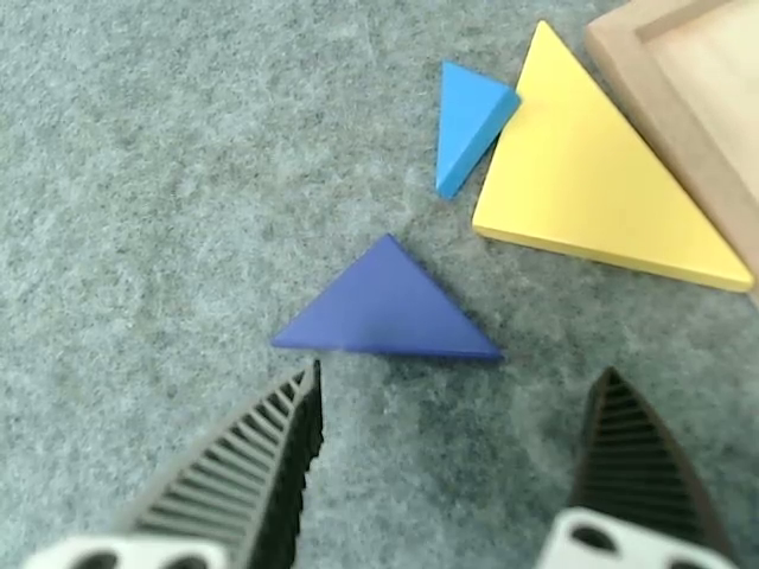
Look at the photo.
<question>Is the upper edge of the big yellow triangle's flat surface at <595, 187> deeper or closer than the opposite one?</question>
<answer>deeper</answer>
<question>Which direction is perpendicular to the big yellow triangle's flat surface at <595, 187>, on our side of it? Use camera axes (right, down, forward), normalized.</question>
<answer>(-0.29, -0.25, -0.92)</answer>
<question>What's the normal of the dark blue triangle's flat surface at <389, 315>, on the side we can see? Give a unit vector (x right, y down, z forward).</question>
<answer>(-0.31, -0.23, -0.92)</answer>
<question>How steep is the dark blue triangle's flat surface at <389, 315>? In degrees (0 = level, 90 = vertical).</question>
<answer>3°</answer>
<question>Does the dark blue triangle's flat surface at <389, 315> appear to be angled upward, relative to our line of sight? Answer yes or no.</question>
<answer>yes</answer>
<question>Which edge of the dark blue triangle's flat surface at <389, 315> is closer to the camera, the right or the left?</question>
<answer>the right edge</answer>
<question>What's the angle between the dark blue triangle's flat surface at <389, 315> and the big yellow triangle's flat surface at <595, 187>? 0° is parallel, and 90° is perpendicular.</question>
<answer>2°</answer>
